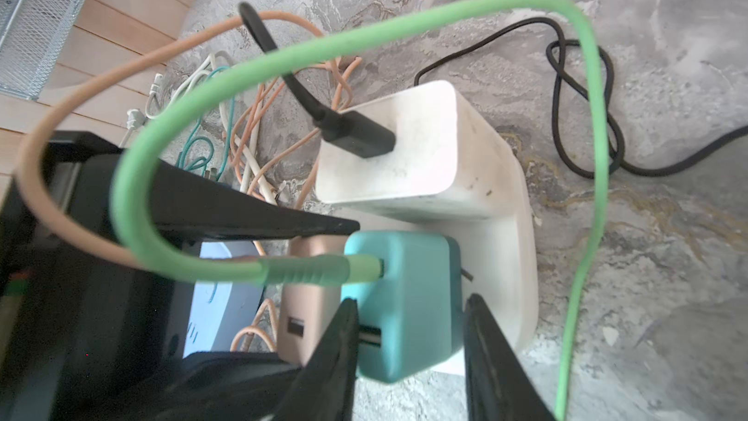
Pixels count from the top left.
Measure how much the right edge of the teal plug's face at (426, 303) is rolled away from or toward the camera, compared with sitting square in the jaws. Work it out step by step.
Normal (right, down, forward): x=0.70, y=-0.03, z=-0.71
Line between the fingertips: x=1.00, y=0.01, z=-0.09
Result: 49° away from the camera
